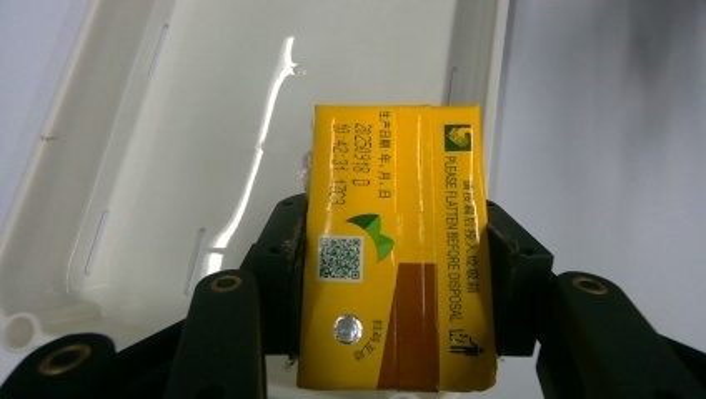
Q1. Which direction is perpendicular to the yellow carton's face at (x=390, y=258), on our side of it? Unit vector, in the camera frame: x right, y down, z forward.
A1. x=-0.02, y=-0.27, z=-0.96

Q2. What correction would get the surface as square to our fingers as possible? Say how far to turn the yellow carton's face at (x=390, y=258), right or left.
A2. Turn it 1 degree right

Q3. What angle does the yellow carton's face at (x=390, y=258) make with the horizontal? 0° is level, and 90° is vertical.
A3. 5 degrees

